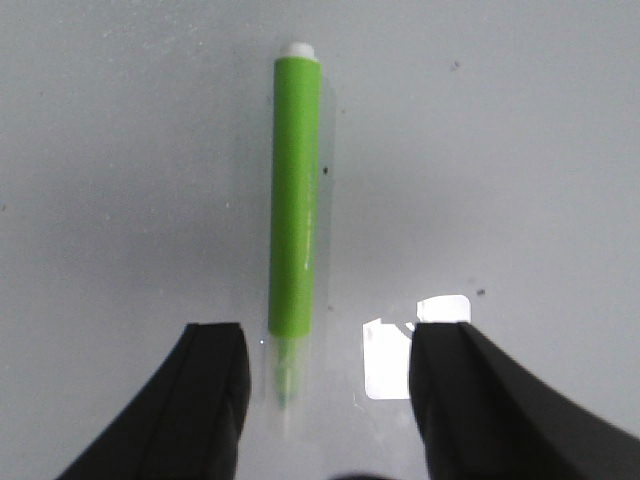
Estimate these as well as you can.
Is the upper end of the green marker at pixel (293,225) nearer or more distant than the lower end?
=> Nearer.
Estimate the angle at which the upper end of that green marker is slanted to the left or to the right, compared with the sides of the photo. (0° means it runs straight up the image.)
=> 2 degrees right.
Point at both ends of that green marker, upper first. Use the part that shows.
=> (300,43) and (286,406)
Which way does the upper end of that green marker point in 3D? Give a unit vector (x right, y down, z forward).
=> (0.05, -0.99, -0.16)
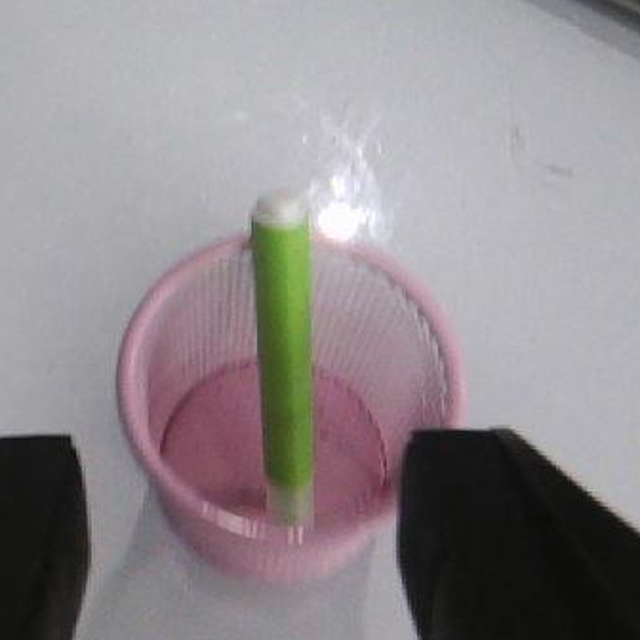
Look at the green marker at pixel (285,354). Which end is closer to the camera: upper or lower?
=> Upper.
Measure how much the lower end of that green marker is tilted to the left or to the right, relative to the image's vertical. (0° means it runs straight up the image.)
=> 2 degrees right.
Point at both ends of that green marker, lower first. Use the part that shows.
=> (291,524) and (280,191)
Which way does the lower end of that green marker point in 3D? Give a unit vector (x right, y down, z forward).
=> (0.00, 0.77, 0.64)
